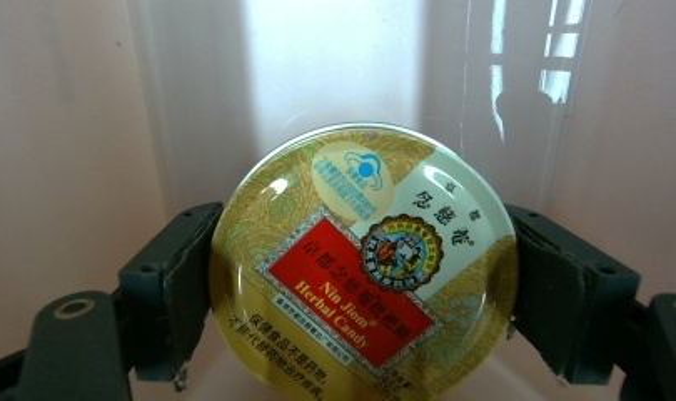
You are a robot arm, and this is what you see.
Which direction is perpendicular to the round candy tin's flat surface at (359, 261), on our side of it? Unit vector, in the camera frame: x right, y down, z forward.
(0.04, 0.17, -0.98)
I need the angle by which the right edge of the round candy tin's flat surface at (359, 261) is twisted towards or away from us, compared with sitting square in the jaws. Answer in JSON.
{"direction": "towards", "degrees": 1}
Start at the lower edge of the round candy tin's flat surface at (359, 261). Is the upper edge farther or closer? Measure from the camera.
Closer.
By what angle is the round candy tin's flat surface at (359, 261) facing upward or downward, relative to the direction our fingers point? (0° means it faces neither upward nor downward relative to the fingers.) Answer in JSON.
{"direction": "up", "degrees": 8}
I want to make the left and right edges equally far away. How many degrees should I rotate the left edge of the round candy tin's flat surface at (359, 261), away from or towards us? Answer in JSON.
{"turn": "away", "degrees": 6}
